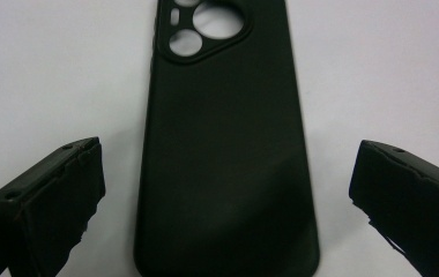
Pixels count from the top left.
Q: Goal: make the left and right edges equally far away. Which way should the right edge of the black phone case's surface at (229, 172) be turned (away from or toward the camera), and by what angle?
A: turn it 7° toward the camera
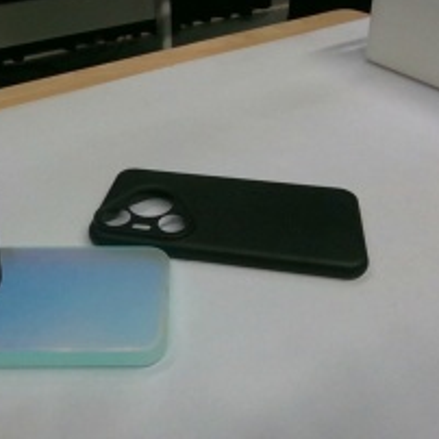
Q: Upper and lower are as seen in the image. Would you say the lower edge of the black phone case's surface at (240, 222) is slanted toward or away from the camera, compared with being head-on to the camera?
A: toward
